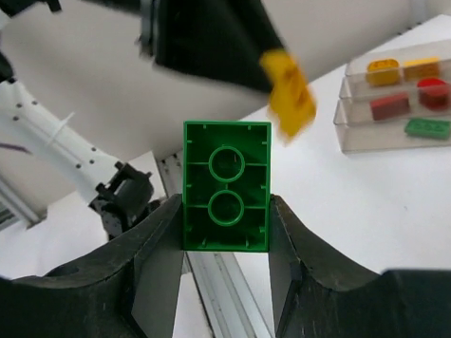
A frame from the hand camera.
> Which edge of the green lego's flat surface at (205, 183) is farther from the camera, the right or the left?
Left
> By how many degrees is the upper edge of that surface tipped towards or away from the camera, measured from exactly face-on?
1° away
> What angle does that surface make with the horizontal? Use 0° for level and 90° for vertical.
49°
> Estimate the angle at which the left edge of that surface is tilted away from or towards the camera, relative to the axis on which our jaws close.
4° away
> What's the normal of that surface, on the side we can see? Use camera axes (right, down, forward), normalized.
[-0.12, -0.06, -0.99]
